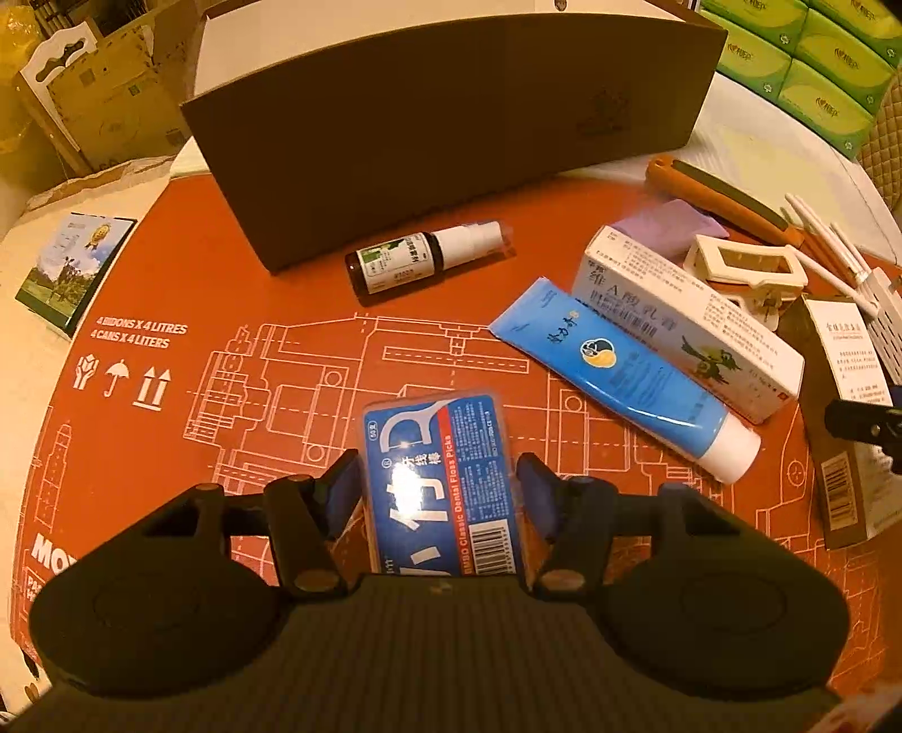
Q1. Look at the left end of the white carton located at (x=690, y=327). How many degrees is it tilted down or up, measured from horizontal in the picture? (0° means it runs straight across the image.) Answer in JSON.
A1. {"direction": "up", "degrees": 35}

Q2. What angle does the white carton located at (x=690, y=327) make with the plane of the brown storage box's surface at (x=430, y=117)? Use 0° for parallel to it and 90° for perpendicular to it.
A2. 63°

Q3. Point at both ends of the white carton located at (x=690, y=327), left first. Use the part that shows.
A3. (x=581, y=257) and (x=792, y=405)

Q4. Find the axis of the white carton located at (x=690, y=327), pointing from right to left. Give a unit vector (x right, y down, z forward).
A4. x=-0.79, y=-0.55, z=0.28

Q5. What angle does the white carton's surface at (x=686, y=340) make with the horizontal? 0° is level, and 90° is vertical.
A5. 88°

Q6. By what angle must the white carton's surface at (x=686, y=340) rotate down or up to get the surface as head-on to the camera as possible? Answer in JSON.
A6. {"turn": "up", "degrees": 45}

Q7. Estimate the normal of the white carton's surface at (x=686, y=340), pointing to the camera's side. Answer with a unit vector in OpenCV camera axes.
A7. x=-0.61, y=0.70, z=-0.37

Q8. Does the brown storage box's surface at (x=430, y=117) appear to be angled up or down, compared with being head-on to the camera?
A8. down

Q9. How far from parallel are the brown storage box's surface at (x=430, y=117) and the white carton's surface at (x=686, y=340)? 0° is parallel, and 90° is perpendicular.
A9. 62°

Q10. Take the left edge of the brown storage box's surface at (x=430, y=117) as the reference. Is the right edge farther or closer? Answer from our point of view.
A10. farther

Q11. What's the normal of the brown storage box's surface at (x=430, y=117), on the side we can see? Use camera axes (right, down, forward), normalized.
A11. x=0.42, y=0.83, z=-0.38

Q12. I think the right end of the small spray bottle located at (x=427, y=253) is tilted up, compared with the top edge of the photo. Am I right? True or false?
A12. true

